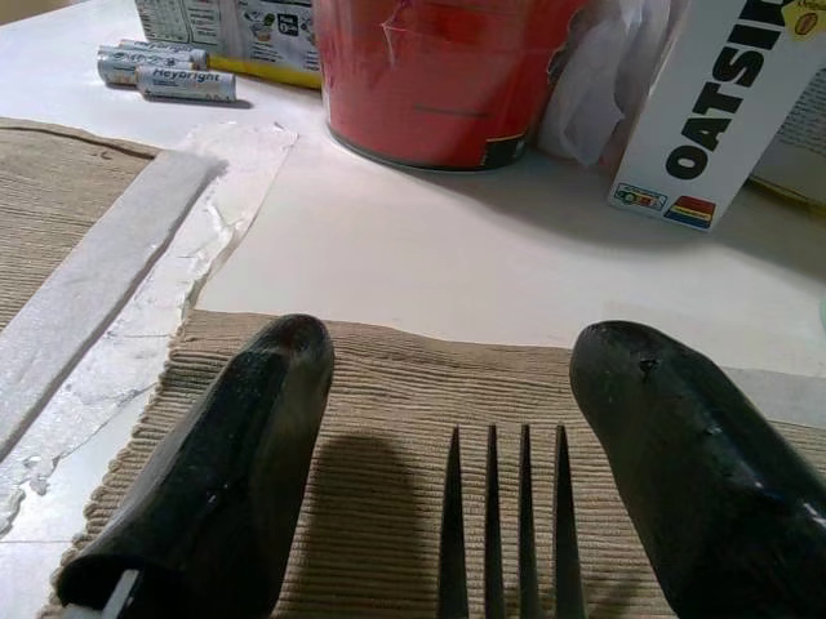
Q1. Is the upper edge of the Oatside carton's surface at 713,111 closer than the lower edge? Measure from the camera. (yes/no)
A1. yes

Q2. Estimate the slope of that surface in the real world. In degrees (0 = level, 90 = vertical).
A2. 82 degrees

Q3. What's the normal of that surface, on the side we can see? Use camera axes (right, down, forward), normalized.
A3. x=-0.40, y=0.65, z=-0.65

